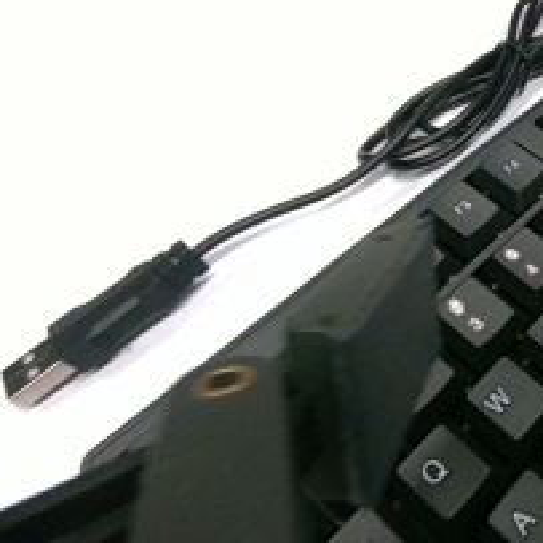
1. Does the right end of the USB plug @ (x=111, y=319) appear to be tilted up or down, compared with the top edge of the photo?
up
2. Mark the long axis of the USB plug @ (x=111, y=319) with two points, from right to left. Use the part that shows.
(x=194, y=254) and (x=10, y=397)
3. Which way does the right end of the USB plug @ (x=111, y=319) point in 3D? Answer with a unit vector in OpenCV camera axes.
(0.73, -0.69, 0.03)
